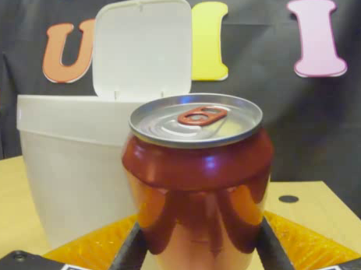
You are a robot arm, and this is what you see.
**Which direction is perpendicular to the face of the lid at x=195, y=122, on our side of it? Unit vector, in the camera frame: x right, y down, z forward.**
(-0.08, -0.87, -0.49)

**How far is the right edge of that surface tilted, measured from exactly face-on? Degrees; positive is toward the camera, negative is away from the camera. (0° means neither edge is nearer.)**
7

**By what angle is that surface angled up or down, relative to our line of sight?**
63 degrees up.

